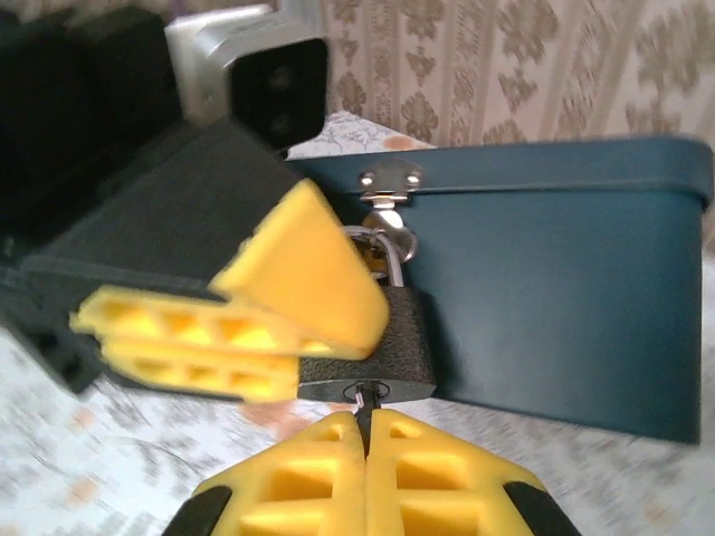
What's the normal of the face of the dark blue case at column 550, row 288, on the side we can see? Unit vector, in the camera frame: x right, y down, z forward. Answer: (-0.40, -0.22, -0.89)
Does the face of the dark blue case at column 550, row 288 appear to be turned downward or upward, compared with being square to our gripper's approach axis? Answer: Up.
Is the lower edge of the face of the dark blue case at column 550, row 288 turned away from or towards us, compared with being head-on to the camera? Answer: Towards.
